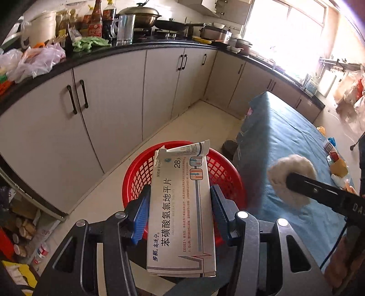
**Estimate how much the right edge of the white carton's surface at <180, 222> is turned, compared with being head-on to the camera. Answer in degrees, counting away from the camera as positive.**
1

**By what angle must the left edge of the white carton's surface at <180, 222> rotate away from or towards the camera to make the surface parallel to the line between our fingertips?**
turn it away from the camera by 1°

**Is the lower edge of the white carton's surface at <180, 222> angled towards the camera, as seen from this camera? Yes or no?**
yes

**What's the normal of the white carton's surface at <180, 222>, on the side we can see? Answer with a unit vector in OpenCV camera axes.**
(0.03, -0.69, -0.72)

